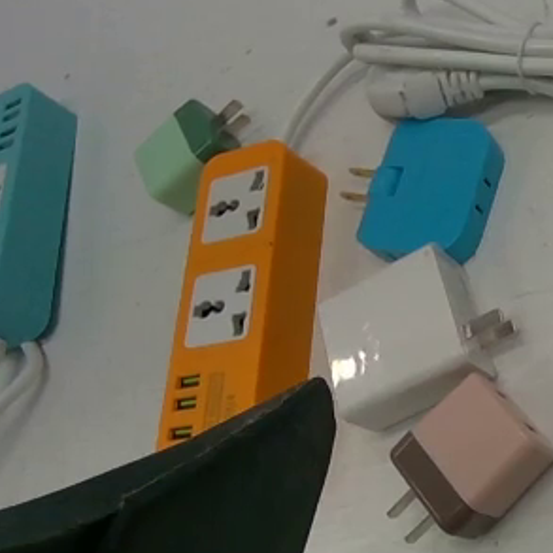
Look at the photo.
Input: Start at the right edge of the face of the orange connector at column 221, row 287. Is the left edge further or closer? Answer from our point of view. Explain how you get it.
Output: Normal (right, down, forward): (-0.64, -0.37, -0.68)
Result: Further
